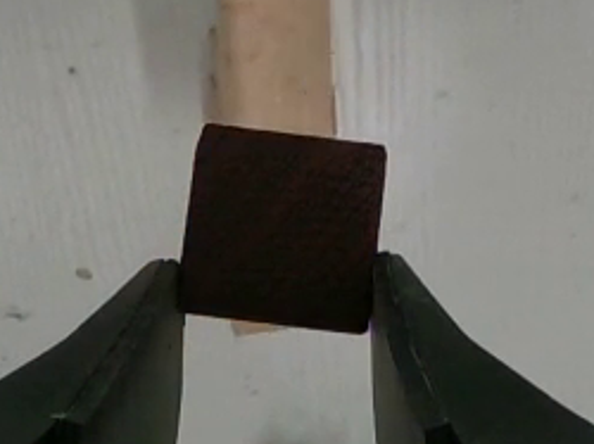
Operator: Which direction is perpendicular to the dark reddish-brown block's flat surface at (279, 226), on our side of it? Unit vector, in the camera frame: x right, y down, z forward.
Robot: [0.03, -0.04, -1.00]
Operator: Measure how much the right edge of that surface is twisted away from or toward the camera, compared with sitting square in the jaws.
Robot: away from the camera by 3 deg
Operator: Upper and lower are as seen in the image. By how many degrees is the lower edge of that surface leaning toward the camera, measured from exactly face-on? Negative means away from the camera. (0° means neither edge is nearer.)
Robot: 2
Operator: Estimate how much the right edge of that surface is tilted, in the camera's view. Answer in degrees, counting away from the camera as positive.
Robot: 1
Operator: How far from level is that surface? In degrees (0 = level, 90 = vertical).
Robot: 28 deg
